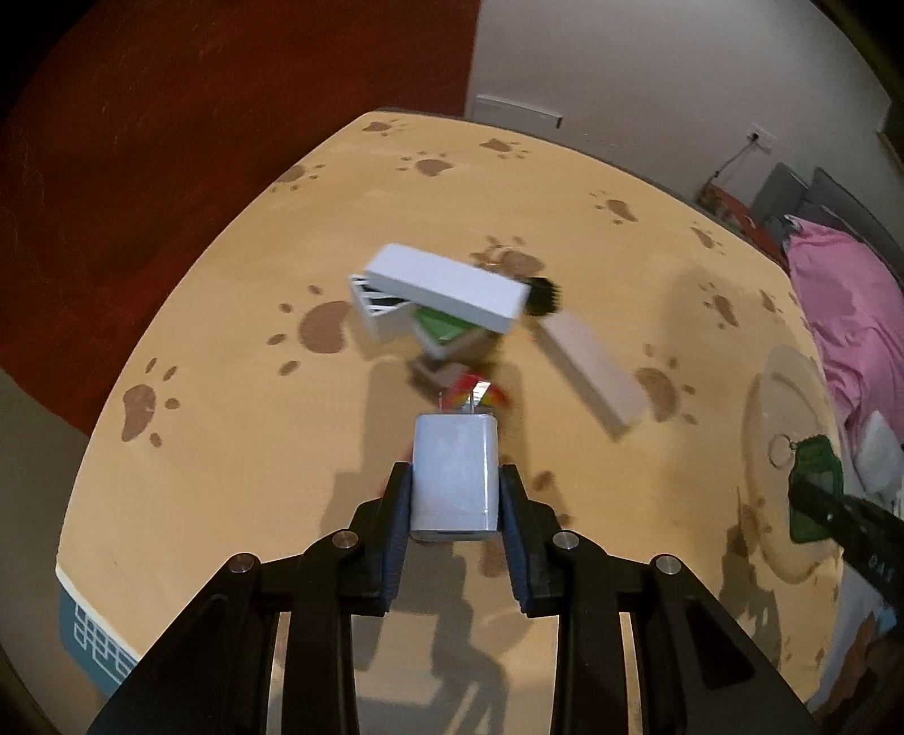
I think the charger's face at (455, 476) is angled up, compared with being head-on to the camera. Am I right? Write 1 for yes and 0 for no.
1
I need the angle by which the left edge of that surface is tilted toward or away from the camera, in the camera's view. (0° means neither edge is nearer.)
away by 2 degrees
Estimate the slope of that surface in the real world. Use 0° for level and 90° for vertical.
10 degrees
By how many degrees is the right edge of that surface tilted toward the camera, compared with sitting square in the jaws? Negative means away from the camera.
3
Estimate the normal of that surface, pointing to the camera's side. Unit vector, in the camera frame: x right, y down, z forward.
(-0.04, -0.56, -0.83)
